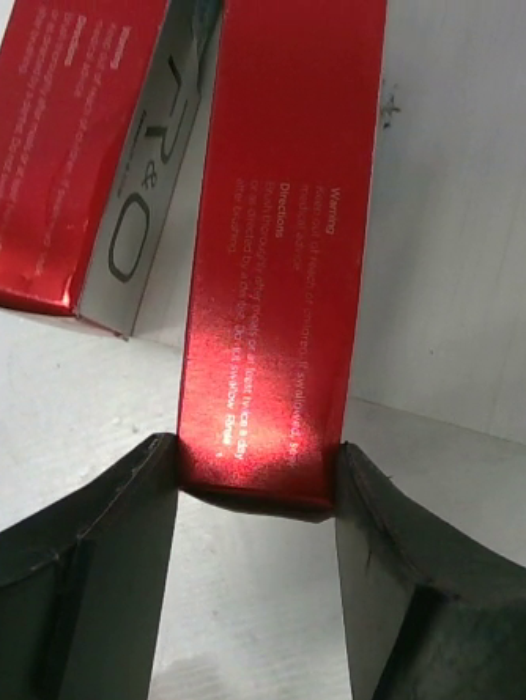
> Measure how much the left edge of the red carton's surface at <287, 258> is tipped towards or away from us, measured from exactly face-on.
4 deg away.
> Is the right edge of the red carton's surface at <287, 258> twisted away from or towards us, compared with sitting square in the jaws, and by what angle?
4 deg towards.
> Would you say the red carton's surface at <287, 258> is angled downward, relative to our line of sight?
No.
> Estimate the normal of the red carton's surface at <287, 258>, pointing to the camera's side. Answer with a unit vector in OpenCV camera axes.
[-0.10, -0.10, -0.99]
